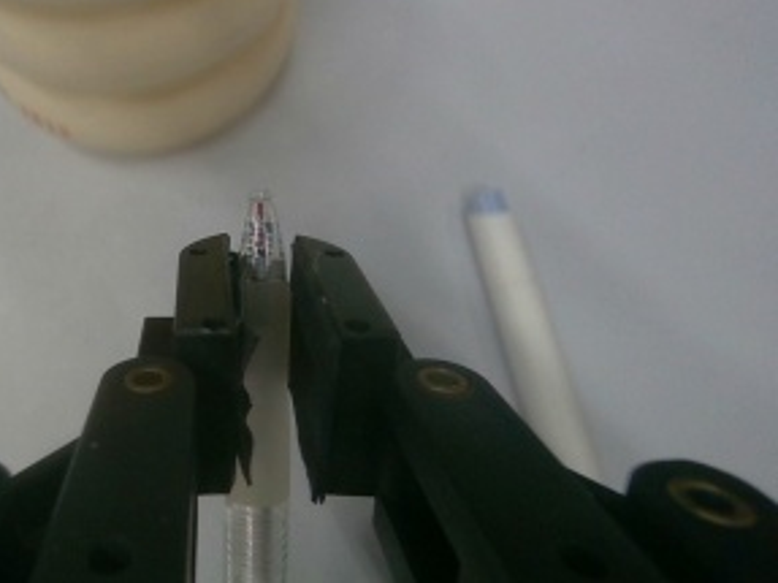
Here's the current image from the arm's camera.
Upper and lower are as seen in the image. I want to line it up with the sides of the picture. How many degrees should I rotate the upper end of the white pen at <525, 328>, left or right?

turn it right by 19°

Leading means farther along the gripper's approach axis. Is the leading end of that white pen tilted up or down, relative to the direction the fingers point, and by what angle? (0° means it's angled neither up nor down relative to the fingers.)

up by 57°

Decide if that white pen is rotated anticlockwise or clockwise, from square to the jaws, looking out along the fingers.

anticlockwise

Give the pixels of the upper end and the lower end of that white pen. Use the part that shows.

<477, 191> and <578, 481>

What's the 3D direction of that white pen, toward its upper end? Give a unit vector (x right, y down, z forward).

x=-0.27, y=-0.96, z=0.12

